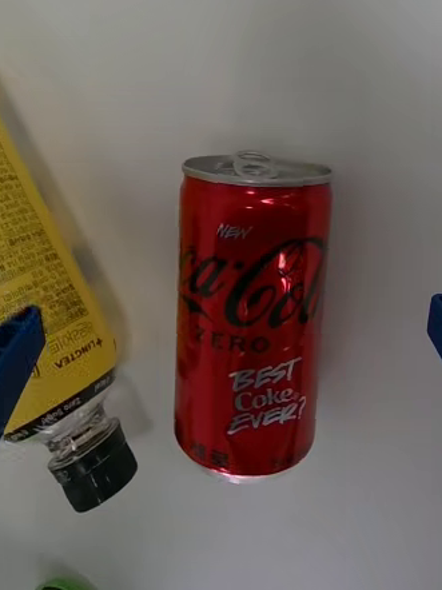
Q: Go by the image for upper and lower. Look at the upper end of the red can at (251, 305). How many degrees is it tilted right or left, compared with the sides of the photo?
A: Right by 4 degrees
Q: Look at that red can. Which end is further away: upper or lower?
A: Lower
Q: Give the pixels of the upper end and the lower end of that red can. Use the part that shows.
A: (260, 153) and (240, 480)
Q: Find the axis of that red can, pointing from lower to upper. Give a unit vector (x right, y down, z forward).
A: [0.05, -0.92, -0.39]
